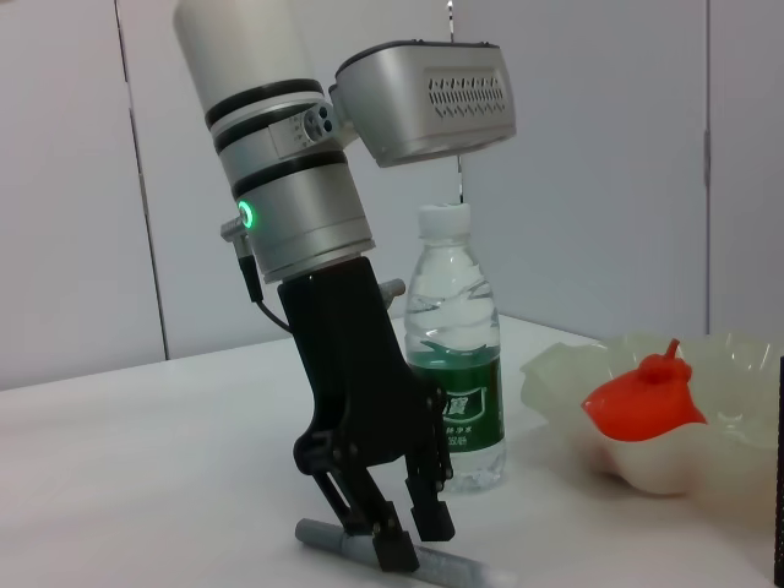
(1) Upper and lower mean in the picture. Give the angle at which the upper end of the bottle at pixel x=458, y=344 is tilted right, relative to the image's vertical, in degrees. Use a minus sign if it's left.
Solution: -10
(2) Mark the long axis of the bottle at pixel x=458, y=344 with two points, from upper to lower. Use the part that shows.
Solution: x=433, y=205 and x=484, y=489
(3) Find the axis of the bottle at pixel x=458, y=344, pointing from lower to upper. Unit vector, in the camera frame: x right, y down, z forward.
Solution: (-0.18, -0.98, -0.05)
